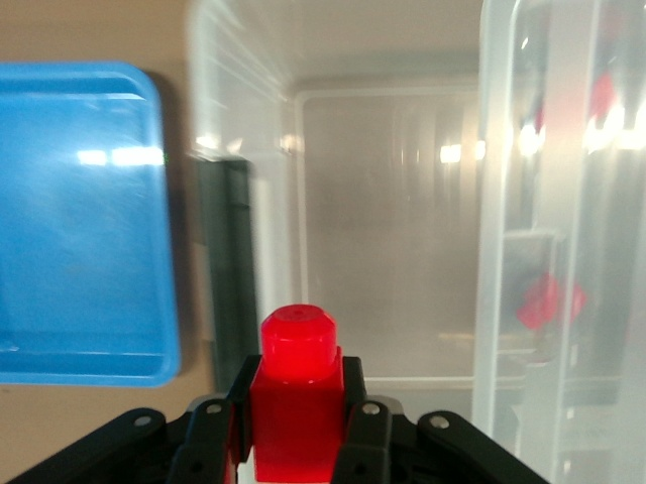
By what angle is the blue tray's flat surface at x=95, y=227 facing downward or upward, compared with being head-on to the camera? downward by 11 degrees
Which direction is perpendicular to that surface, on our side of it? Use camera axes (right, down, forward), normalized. (-0.06, 0.19, -0.98)
